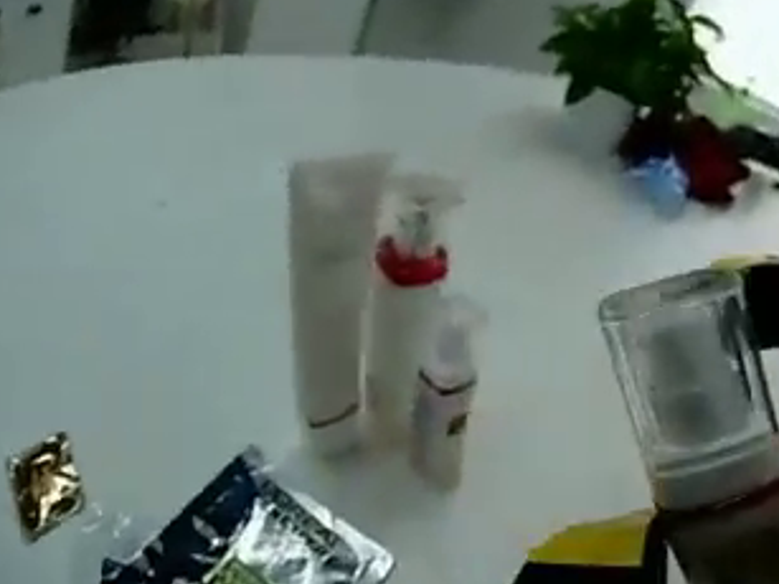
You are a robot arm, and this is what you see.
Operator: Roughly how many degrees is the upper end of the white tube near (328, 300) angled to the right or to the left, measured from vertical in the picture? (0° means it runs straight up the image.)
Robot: Right by 2 degrees.
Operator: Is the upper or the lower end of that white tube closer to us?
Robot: Upper.
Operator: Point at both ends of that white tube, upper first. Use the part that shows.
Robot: (343, 148) and (333, 453)
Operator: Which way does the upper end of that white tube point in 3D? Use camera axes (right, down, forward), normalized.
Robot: x=0.10, y=-0.84, z=-0.54
